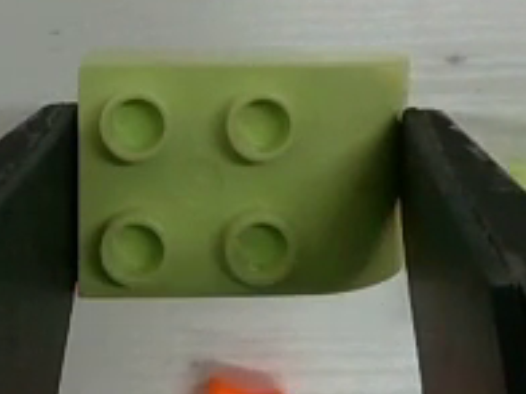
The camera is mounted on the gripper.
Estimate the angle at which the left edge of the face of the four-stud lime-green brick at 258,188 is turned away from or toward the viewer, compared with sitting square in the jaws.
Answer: 10° toward
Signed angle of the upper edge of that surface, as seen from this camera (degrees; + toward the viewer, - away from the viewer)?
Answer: 7
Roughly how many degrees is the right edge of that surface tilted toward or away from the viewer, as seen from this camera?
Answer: 7° away
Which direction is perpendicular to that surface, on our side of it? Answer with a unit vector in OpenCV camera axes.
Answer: (0.13, 0.12, -0.98)
